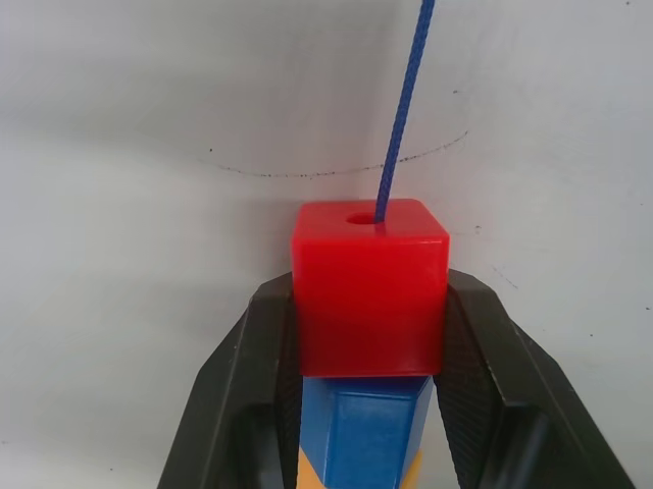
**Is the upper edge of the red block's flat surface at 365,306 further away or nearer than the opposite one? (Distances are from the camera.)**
Nearer

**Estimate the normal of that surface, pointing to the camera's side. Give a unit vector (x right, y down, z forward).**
(-0.03, 0.29, -0.96)

